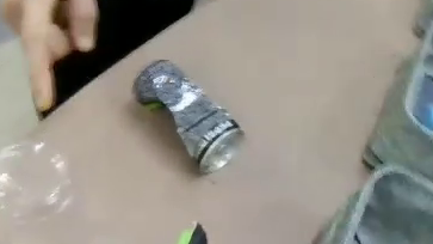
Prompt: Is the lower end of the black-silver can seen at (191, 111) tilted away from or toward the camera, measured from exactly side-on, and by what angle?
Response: Toward by 25 degrees

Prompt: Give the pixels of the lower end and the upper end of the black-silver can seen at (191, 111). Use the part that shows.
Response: (234, 156) and (148, 64)

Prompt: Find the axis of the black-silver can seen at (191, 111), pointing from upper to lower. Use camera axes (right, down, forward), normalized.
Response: (0.65, 0.67, -0.37)

